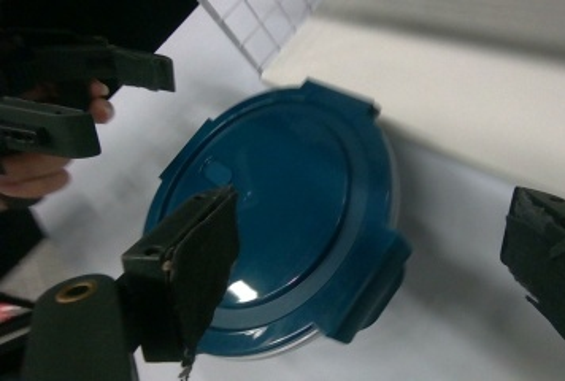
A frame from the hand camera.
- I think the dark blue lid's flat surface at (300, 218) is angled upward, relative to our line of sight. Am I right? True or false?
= True.
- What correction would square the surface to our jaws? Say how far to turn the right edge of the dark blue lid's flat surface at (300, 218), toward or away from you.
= Turn it away from me by 22°.
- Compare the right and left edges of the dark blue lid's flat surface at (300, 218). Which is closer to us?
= Right.
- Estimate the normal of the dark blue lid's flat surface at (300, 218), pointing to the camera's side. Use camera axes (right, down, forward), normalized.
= x=-0.49, y=-0.43, z=-0.75
